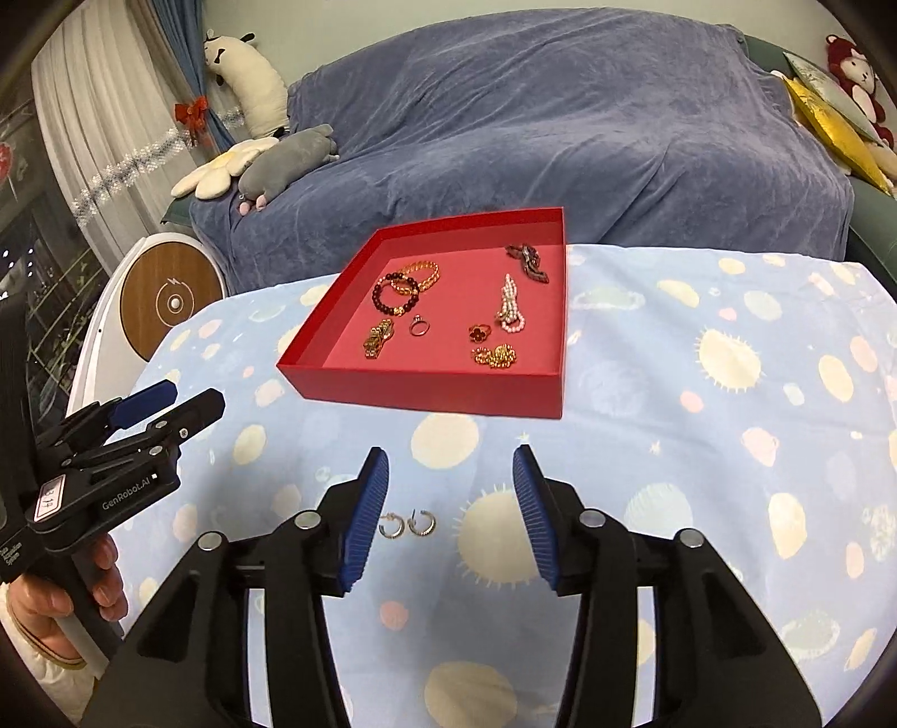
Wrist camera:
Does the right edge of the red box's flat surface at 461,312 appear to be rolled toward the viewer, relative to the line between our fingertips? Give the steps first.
Normal (right, down, forward): [-0.26, -0.64, -0.72]
Line between the fingertips: [1.00, 0.00, 0.00]
Result: Yes.
